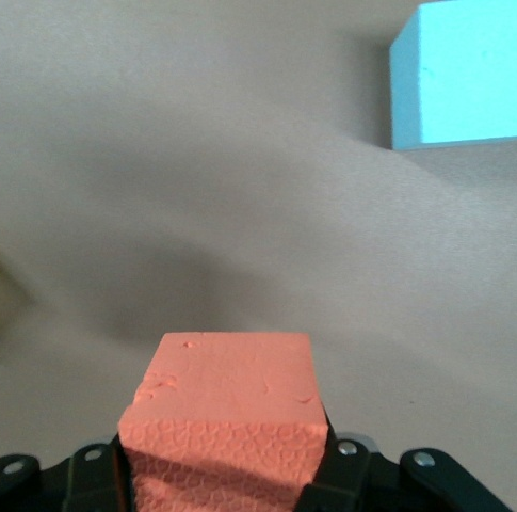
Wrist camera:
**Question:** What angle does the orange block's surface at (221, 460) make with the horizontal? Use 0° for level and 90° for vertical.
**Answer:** 3 deg.

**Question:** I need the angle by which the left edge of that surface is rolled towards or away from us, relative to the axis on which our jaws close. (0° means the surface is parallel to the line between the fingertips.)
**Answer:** Away by 3 deg.

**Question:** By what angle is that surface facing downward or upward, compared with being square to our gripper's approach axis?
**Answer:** Down by 5 deg.

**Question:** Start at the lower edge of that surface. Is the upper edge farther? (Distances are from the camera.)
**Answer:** No.

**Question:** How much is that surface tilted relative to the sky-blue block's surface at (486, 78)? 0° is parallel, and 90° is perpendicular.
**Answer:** 3 deg.

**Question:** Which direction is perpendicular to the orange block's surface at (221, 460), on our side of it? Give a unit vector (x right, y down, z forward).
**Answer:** x=-0.04, y=0.19, z=-0.98

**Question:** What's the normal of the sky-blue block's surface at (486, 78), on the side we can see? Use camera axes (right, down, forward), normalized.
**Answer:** x=-0.10, y=0.18, z=-0.98

